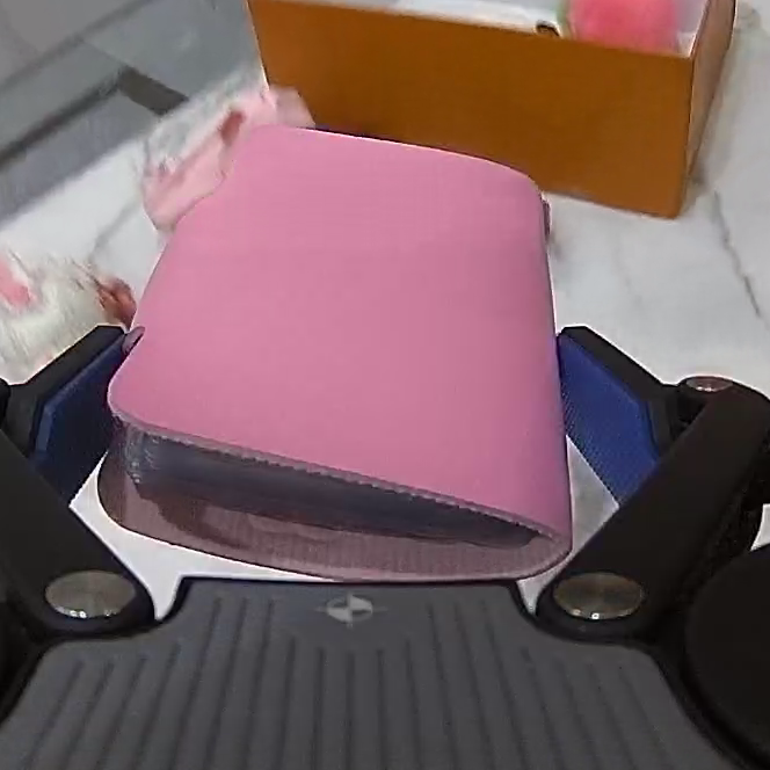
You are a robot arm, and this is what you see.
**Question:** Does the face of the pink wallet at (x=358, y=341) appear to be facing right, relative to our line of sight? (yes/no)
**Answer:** yes

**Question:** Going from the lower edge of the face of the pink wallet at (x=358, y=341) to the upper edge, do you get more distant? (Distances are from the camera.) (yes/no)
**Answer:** yes

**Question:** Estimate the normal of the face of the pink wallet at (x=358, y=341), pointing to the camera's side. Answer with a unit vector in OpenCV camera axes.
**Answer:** [0.15, -0.54, -0.83]

